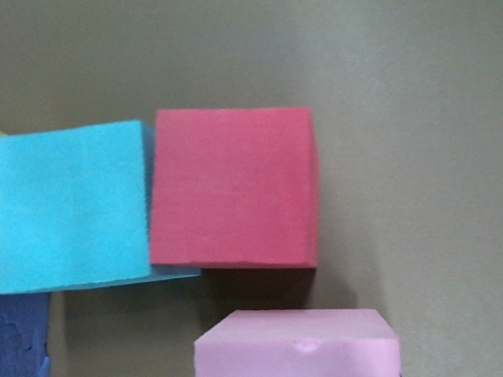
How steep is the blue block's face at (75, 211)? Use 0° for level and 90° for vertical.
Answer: 0°.
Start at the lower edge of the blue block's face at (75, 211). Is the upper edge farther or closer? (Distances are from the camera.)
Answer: Farther.
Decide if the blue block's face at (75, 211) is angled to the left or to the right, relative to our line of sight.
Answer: Left.
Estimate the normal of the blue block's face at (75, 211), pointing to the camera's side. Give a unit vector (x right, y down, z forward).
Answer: [-0.21, -0.22, -0.95]
